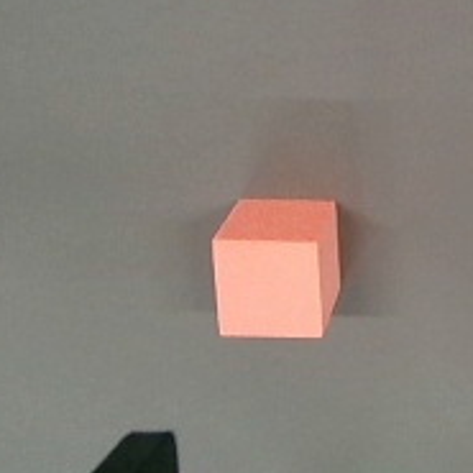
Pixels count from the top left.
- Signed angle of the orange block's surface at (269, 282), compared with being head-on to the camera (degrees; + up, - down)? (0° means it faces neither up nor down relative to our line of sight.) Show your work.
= Normal (right, down, forward): [-0.24, 0.42, -0.87]
Result: -28
